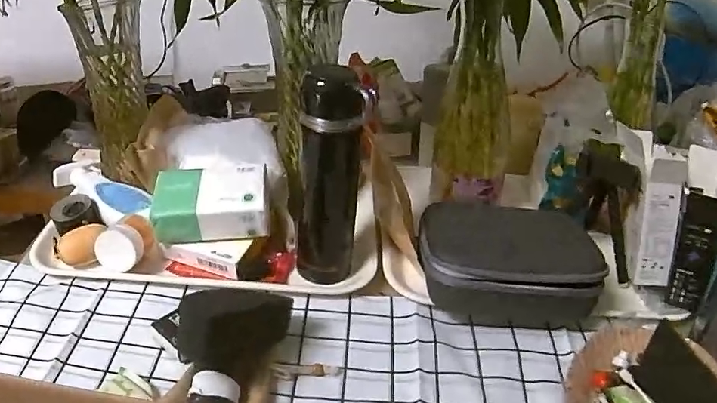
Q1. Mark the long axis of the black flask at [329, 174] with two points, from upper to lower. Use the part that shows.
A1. [333, 64] and [322, 284]

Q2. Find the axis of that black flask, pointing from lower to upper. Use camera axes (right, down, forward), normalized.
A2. [0.09, -0.85, -0.52]

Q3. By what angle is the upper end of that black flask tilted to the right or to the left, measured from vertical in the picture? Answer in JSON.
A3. {"direction": "right", "degrees": 3}

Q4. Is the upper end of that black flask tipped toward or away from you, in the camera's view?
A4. Toward

